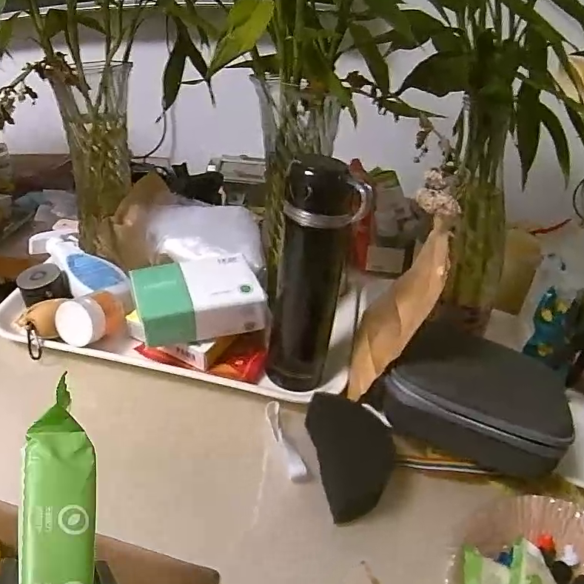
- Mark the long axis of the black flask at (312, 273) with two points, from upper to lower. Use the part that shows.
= (329, 157) and (288, 389)
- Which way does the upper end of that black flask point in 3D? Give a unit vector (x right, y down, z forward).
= x=0.17, y=-0.84, z=-0.51
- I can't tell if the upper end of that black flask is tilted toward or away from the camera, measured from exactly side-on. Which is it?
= toward the camera
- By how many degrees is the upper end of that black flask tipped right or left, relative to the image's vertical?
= right by 10°
